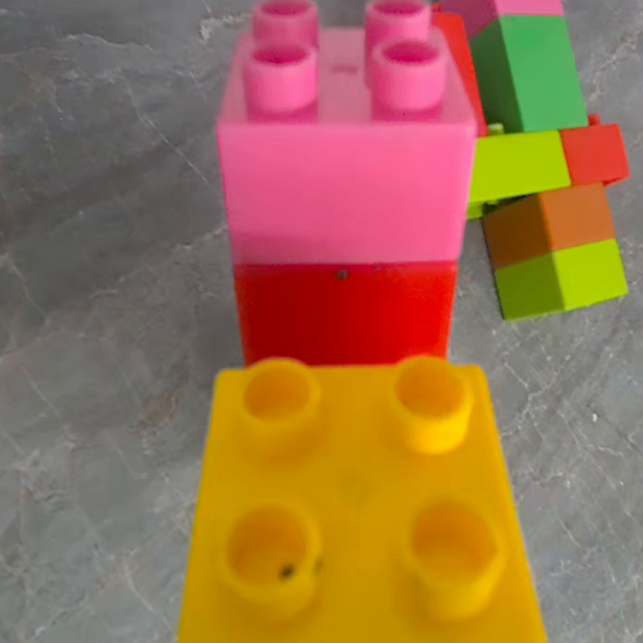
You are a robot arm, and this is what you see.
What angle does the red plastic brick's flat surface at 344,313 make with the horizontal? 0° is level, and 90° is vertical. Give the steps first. Normal (right, down, forward): (-0.09, 0.64, -0.76)
Up: (0.42, -0.10, -0.90)
Result: 54°
